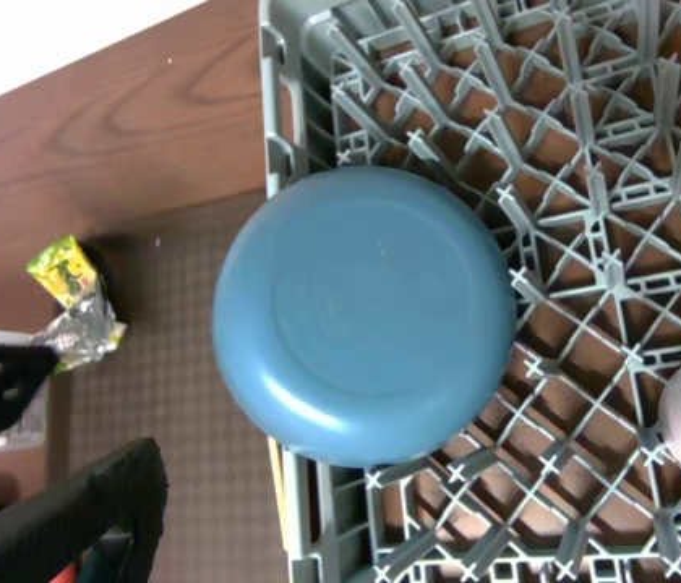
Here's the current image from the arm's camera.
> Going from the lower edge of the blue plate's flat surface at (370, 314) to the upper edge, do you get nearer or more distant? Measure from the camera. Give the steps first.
Normal (right, down, forward): [-0.06, -0.21, -0.98]
Result: More distant.
